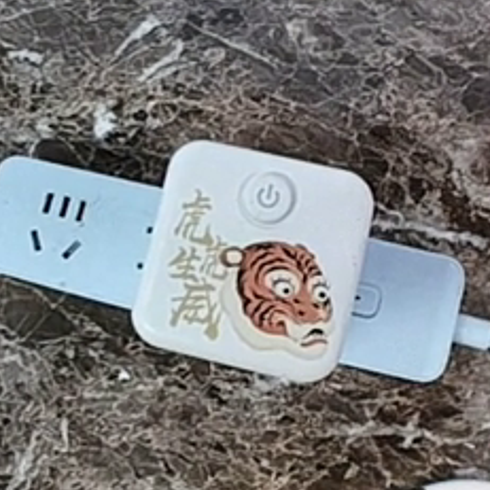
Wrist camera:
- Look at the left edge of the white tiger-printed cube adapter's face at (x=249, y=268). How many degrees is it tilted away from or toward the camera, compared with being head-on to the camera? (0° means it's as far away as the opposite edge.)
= 0°
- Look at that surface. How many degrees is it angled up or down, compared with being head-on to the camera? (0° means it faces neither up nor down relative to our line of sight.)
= up by 6°
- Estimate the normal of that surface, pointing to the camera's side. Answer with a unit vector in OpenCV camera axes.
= [0.00, -0.13, -0.99]
